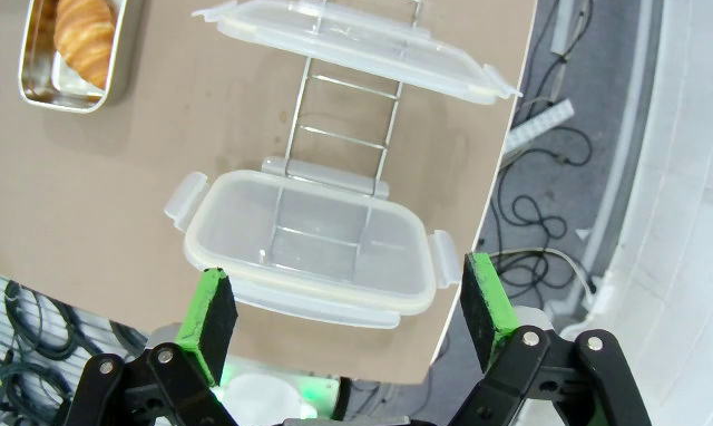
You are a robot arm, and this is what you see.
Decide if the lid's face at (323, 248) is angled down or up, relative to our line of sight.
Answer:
up
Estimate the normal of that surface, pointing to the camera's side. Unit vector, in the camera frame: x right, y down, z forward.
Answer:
(0.25, -0.85, -0.47)
